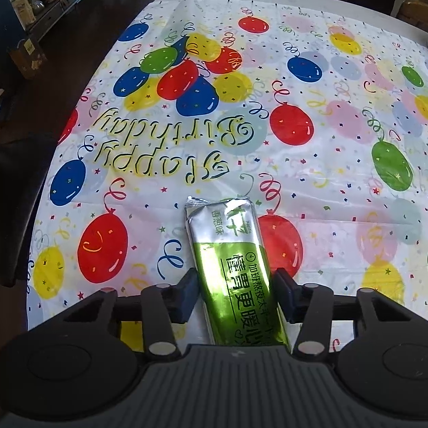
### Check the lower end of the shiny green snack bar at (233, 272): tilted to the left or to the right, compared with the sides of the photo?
to the right

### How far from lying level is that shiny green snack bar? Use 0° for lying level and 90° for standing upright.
2°

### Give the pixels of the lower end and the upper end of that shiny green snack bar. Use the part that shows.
(249, 351) and (219, 192)

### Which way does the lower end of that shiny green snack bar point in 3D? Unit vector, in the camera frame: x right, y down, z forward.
[0.16, 0.94, -0.29]

